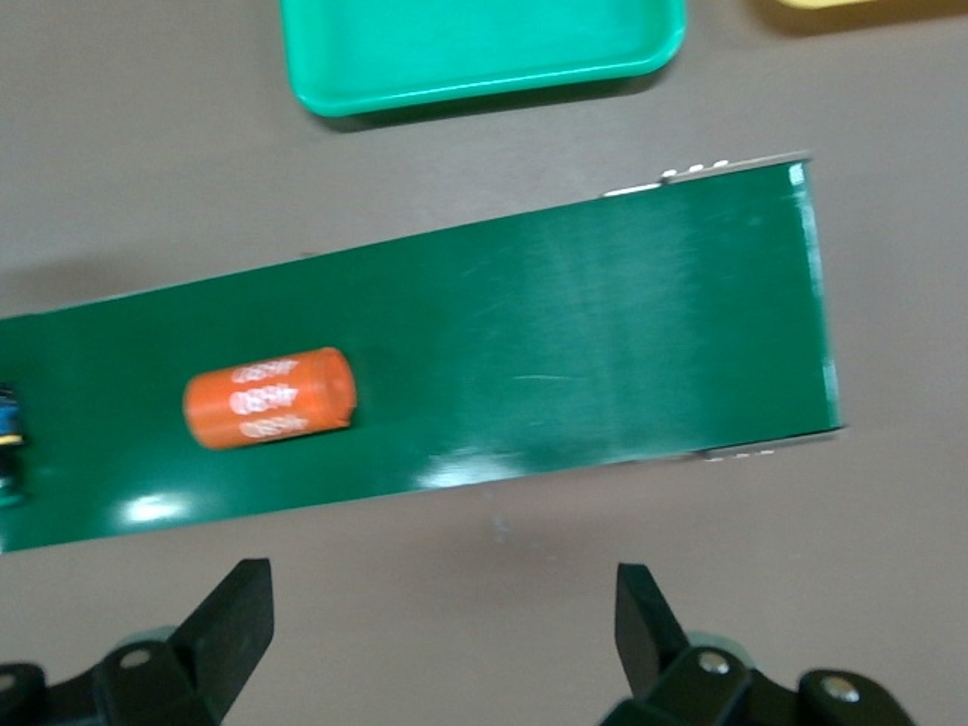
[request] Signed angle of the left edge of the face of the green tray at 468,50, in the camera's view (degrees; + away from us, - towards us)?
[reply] 8
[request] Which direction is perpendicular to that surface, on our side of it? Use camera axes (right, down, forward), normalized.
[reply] x=-0.10, y=0.07, z=-0.99
